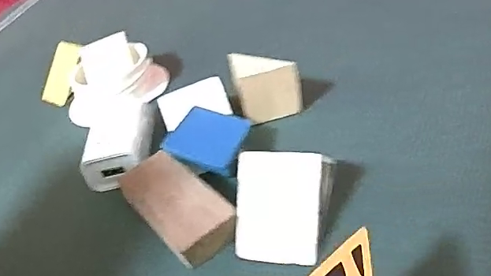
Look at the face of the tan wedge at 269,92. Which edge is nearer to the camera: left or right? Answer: Left.
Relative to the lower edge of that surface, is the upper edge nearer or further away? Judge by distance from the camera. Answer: Nearer.
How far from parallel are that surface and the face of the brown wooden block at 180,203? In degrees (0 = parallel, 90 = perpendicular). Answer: 86 deg.
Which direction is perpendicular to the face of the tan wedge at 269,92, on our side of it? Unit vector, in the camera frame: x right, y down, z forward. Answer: (0.22, 0.56, -0.80)
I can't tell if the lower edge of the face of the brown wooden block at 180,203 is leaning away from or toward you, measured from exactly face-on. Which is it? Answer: Toward.
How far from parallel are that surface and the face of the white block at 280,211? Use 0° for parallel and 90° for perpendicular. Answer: 35 deg.
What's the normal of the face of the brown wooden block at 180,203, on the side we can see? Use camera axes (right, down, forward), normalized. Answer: (-0.25, -0.71, -0.65)
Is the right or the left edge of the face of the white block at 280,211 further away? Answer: Left.
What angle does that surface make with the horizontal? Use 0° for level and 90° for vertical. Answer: 39 deg.
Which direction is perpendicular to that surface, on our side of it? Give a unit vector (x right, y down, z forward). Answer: (-0.28, -0.19, -0.94)
